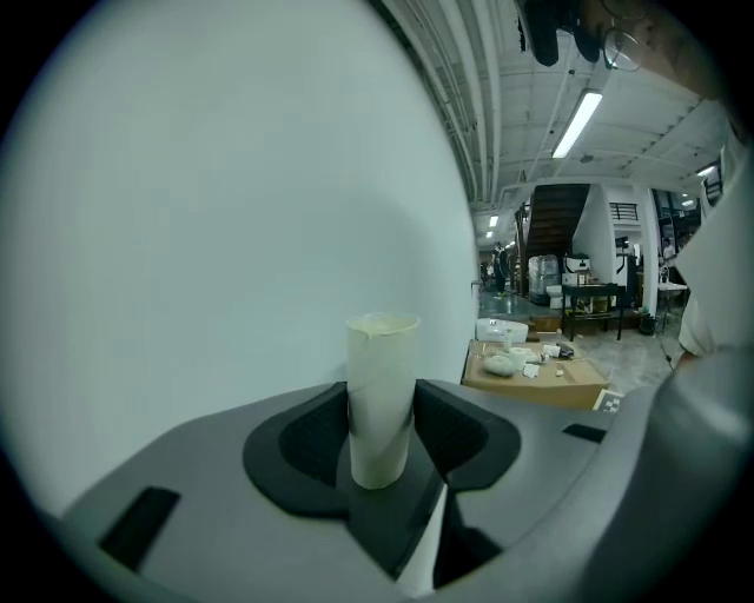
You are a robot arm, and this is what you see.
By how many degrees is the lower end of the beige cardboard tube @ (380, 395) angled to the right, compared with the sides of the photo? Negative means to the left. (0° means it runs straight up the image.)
-2
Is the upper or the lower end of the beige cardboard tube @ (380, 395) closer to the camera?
Upper.
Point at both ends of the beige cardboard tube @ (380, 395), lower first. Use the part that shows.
(376, 489) and (383, 312)
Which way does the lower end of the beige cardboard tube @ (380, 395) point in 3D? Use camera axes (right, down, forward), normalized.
(-0.03, 0.99, 0.12)
